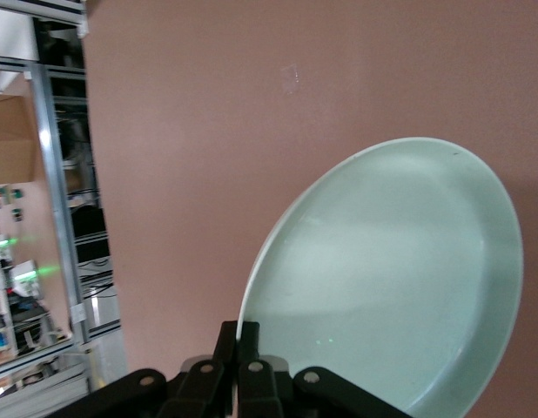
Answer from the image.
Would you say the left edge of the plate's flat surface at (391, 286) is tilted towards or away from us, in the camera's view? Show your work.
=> Normal (right, down, forward): [0.26, 0.20, -0.94]
Result: towards
